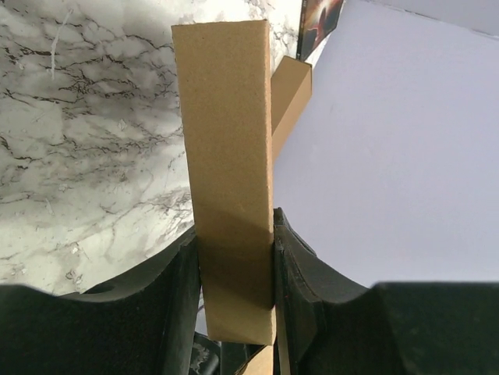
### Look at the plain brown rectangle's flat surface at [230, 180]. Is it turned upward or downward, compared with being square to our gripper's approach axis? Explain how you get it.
Normal (right, down, forward): x=-0.07, y=0.36, z=-0.93
Fingers: x=0.00, y=-0.76, z=0.65
Result: up

